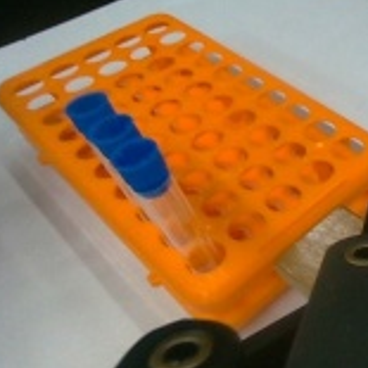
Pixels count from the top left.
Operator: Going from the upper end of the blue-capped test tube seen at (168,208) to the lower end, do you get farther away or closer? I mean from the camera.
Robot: Farther away.
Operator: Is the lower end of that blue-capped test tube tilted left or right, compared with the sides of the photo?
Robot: Right.
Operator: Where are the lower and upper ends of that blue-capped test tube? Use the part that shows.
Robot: (211,270) and (123,143)
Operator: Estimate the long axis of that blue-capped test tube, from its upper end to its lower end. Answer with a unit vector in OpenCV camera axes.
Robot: [0.37, 0.64, 0.68]
